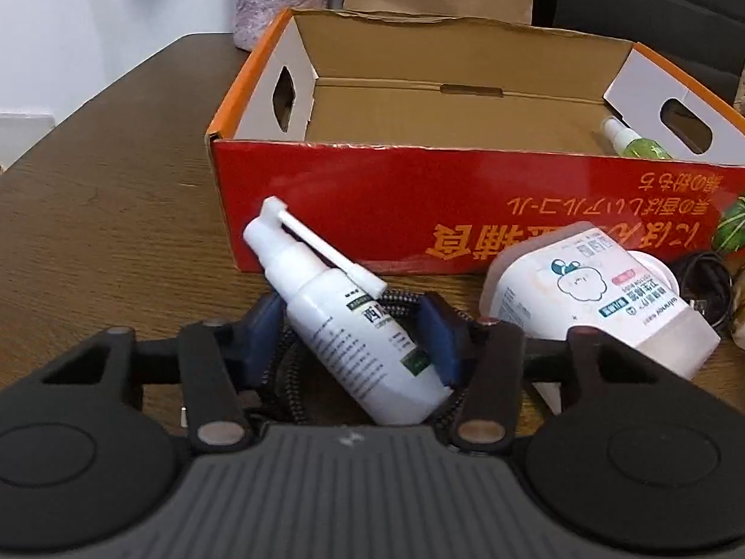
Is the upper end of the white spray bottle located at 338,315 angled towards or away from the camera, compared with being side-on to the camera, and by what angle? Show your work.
Ends: upper 255,207; lower 424,419
Axis, lower to upper (right, down, forward): x=-0.61, y=-0.70, z=0.38
Result: Away by 24°
